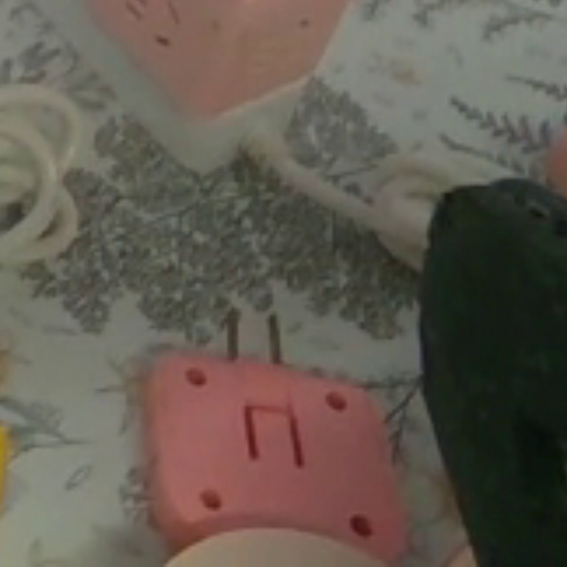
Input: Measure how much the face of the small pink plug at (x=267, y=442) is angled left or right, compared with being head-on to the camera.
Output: right by 21 deg
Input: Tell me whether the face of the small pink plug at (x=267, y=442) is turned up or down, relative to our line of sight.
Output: up
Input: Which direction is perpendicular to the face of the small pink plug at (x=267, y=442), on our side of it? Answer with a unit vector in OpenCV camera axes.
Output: x=0.32, y=-0.54, z=-0.78
